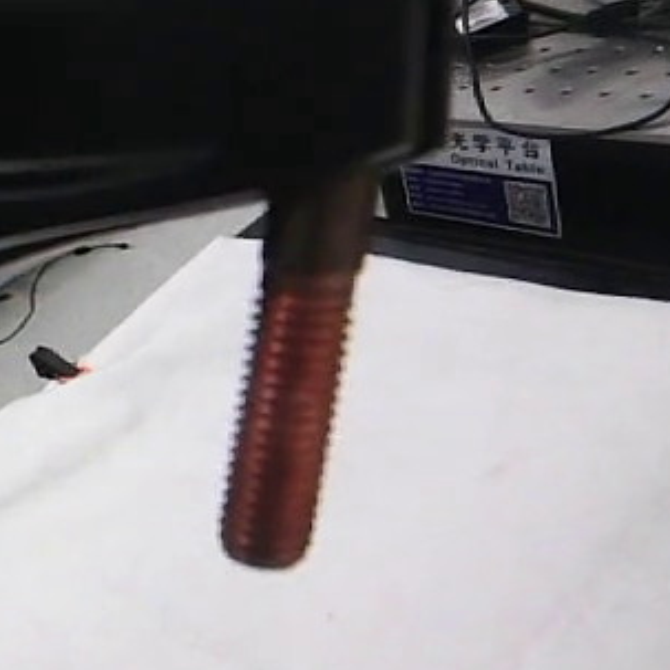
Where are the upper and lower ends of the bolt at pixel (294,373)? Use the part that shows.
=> (329,169) and (260,566)
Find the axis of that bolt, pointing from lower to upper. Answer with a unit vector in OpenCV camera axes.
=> x=0.16, y=-0.95, z=-0.25
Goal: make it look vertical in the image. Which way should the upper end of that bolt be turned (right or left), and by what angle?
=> turn it 10° left
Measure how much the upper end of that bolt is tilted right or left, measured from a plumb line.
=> 28° right
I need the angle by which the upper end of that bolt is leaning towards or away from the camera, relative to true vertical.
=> 16° away
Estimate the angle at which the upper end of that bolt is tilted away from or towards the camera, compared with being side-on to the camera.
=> 17° towards
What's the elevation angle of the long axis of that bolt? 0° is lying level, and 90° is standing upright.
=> 59°
